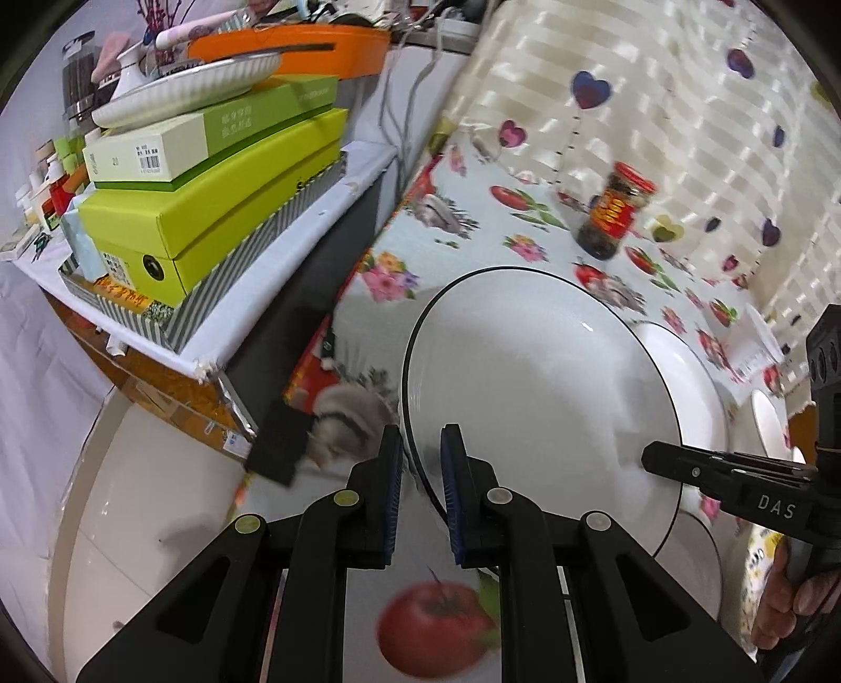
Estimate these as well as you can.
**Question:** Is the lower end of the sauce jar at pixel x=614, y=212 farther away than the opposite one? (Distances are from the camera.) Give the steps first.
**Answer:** Ends: lower x=591, y=254; upper x=635, y=169
Axis, upper to lower (right, down, forward): [-0.15, 0.61, 0.78]
Result: yep

